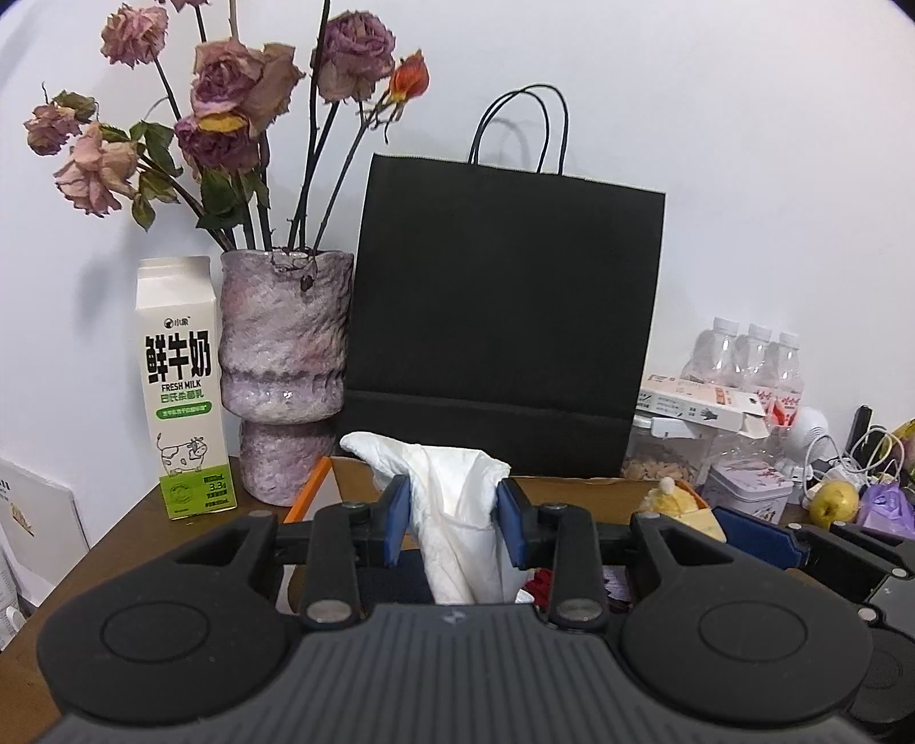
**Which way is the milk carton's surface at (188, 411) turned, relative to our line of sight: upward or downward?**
Down.

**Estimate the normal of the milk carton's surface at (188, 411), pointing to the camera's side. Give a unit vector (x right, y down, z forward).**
x=0.63, y=0.24, z=-0.74

